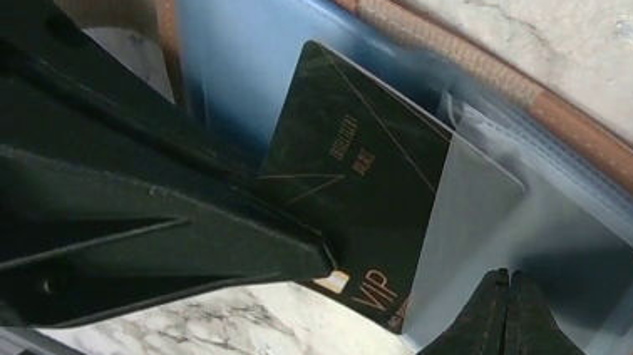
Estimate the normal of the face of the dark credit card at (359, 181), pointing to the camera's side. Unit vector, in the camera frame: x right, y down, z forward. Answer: (-0.53, 0.59, -0.62)
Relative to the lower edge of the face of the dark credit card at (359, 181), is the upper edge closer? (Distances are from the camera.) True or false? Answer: true
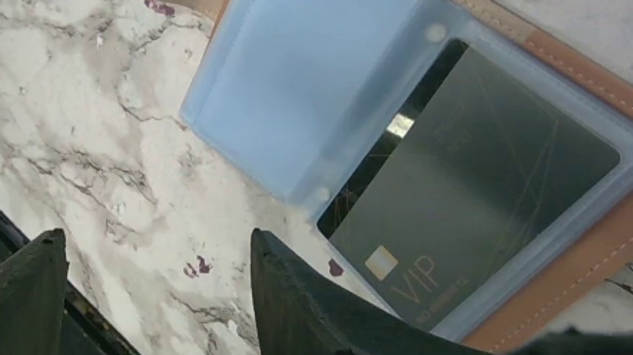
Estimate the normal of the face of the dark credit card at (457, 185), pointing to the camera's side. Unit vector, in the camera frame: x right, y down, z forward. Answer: (-0.57, 0.21, -0.80)
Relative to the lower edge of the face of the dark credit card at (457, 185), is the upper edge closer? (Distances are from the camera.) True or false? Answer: true
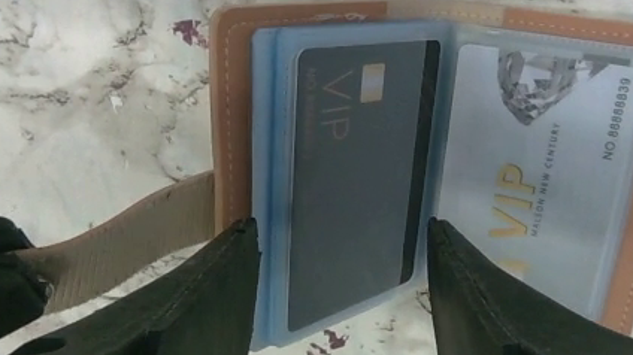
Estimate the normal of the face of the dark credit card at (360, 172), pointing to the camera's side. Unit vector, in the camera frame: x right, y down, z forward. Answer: (0.60, 0.34, -0.72)
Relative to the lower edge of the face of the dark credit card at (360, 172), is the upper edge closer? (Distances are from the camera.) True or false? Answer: true
